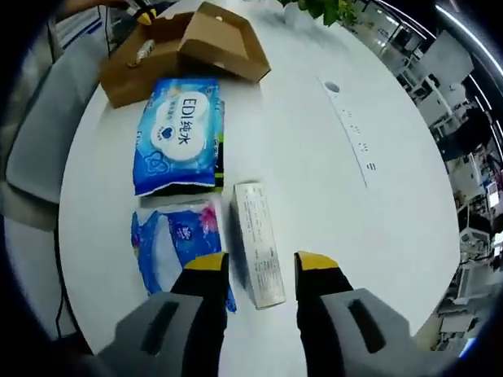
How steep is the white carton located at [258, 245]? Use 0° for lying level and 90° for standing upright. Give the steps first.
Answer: Ends: upper [246, 182]; lower [272, 306]
Axis, lower to upper (right, down, forward): [-0.19, -0.95, 0.27]
Up: [0.13, -0.30, -0.95]
Result: 0 degrees
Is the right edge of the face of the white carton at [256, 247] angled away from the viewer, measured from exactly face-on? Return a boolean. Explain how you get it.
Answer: Normal (right, down, forward): [0.20, -0.30, -0.93]
Result: true
